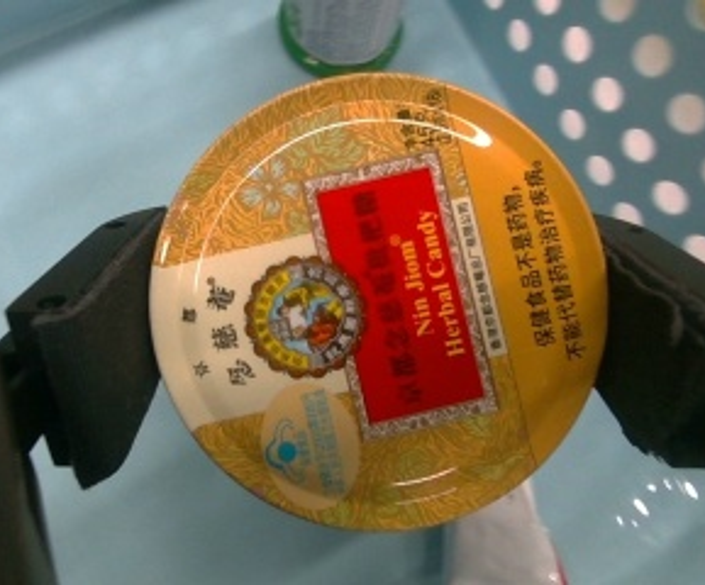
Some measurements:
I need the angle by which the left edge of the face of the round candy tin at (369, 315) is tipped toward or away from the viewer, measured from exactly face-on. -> Toward the viewer by 3°.
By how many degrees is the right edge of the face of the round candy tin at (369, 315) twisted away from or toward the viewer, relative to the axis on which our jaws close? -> Toward the viewer by 1°.
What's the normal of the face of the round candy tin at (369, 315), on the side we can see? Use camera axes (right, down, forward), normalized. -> x=0.03, y=-0.03, z=-1.00
